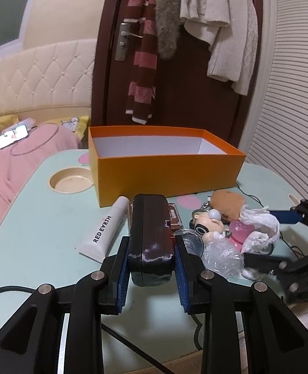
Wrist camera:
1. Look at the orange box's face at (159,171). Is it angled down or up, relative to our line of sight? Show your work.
Normal (right, down, forward): (0.38, 0.59, -0.71)
Result: down
